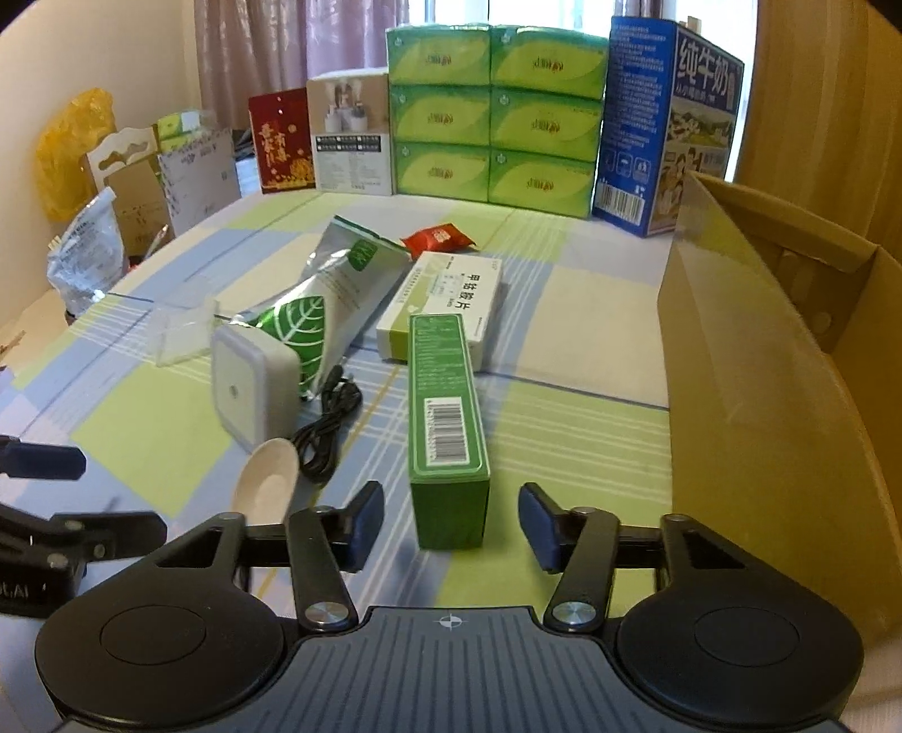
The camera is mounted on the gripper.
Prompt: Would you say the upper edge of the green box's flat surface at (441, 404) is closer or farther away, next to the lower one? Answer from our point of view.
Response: farther away

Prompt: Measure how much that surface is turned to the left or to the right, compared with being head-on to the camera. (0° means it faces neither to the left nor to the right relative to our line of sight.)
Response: 2 deg to the left

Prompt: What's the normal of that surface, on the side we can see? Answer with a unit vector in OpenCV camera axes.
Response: x=-0.01, y=-0.78, z=-0.63

